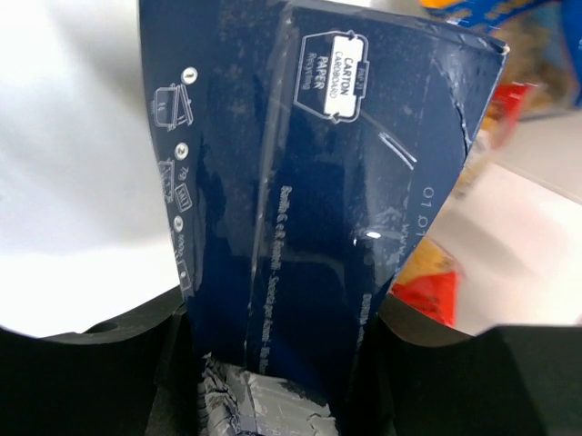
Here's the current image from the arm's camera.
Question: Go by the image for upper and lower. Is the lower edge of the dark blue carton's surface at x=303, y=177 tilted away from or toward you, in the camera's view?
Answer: away

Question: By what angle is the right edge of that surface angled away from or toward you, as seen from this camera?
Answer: 1° toward

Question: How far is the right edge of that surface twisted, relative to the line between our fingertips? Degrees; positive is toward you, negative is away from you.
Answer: 1

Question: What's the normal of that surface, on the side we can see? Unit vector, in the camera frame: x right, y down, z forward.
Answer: (-0.05, 0.27, -0.96)

